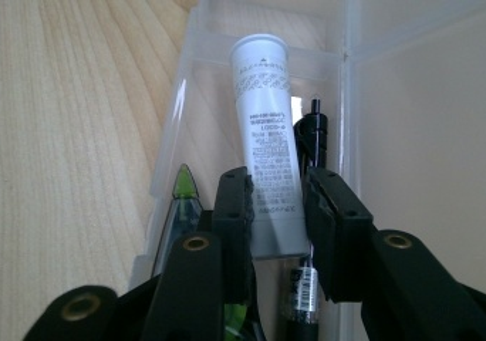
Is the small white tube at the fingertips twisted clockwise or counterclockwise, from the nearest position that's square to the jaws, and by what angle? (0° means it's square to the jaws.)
8° counterclockwise.

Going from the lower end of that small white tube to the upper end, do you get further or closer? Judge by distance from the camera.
Further.

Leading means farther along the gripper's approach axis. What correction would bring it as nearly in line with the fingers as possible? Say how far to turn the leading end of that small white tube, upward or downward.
Turn it 62° downward.

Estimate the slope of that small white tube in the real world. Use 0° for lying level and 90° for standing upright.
6°.

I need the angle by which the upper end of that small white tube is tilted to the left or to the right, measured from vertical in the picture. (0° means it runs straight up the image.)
8° to the left.

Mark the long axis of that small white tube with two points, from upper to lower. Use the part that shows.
<254, 35> and <285, 257>

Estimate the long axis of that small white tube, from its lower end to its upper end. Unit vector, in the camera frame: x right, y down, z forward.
x=-0.12, y=-0.98, z=0.18

